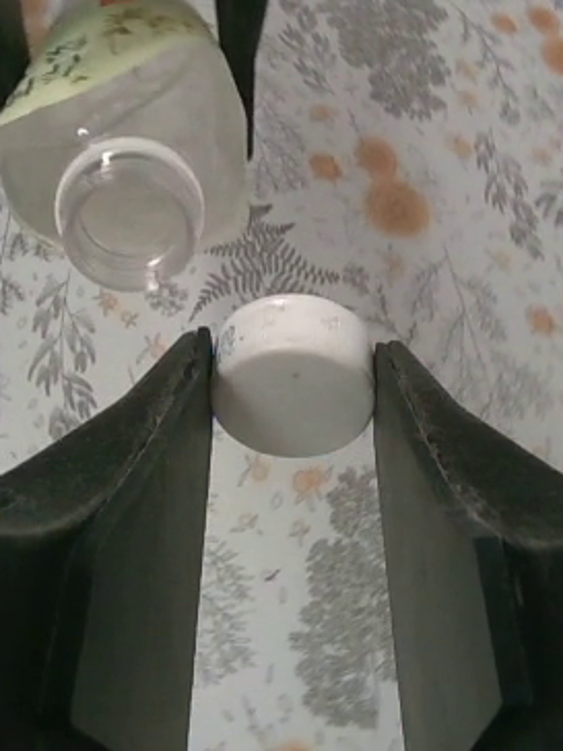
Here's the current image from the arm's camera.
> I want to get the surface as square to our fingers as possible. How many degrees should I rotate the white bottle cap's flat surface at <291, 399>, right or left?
Turn it left by 2 degrees.
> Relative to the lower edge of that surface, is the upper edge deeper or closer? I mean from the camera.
Closer.
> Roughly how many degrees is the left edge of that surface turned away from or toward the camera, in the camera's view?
Toward by 1 degree.
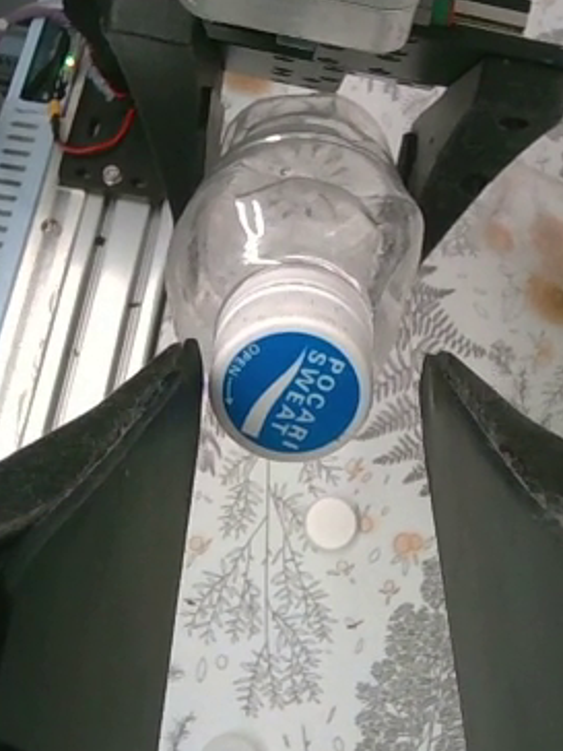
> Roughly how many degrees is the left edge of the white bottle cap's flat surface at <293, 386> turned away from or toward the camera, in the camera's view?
Away by 2 degrees.
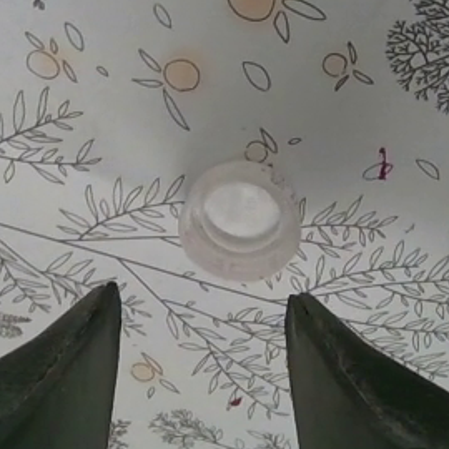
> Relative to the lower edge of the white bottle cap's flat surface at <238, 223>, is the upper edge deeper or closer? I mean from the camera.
Closer.
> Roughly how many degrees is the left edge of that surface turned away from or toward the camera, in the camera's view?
Away by 6 degrees.
